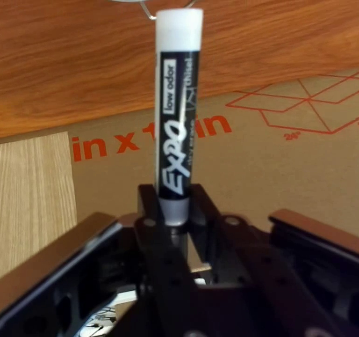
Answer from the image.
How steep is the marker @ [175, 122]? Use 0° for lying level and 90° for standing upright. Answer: 30 degrees
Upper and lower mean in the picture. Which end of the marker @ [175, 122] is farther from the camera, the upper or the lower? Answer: lower
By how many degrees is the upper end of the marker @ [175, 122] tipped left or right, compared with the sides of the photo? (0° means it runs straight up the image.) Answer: 1 degree right
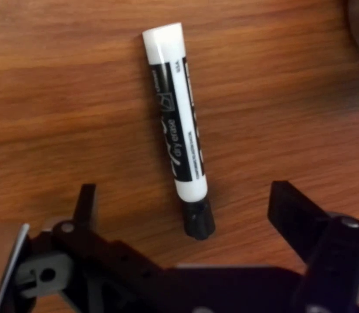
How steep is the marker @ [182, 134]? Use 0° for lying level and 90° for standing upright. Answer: 1 degree
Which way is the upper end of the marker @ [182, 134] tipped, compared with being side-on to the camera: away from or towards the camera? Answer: towards
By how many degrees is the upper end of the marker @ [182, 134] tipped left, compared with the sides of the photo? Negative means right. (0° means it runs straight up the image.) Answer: 11
